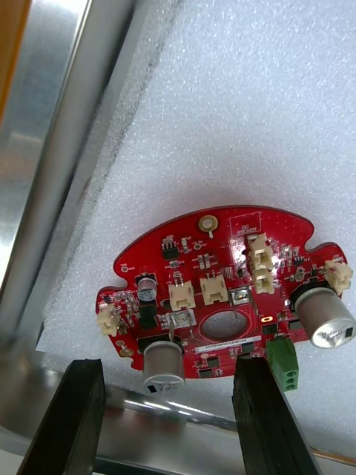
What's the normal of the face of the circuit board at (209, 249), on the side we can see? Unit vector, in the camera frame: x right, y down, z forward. [0.09, 0.56, -0.83]
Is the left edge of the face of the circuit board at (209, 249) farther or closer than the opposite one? Closer.
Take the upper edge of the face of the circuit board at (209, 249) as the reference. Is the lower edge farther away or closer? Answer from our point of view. Farther away.
